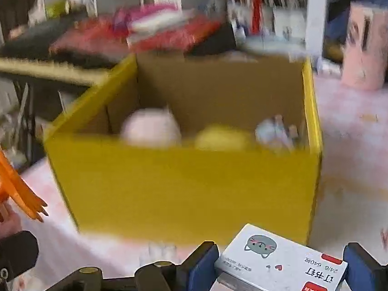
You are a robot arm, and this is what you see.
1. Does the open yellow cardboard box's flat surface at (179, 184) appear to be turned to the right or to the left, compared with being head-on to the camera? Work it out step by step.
Normal (right, down, forward): [-0.24, 0.55, -0.80]
Result: To the left.
